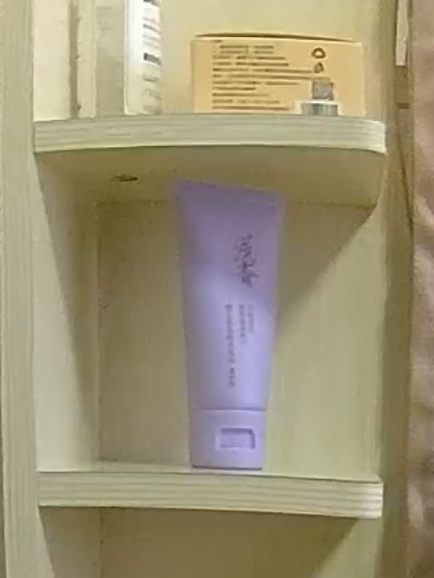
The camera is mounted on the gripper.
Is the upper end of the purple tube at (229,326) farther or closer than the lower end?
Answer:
farther
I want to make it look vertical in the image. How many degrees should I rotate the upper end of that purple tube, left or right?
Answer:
turn it left by 1 degree
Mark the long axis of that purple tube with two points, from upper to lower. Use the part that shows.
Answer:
(230,182) and (227,472)
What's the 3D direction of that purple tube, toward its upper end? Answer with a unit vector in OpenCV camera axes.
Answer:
[0.02, -0.98, 0.19]
